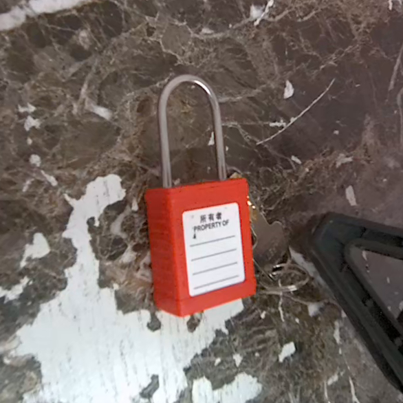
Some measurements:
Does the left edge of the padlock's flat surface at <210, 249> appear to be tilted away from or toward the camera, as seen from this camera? toward
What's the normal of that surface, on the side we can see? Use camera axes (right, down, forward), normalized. x=0.56, y=0.01, z=-0.83
